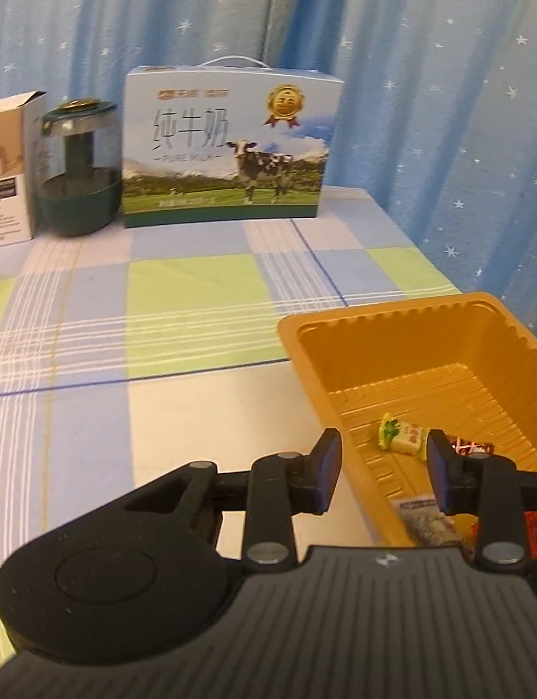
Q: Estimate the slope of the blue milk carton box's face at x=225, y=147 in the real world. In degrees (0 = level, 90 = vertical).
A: 87 deg
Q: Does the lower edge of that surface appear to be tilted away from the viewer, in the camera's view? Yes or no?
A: yes
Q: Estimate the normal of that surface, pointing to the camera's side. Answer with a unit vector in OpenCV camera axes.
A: x=0.24, y=0.64, z=-0.73
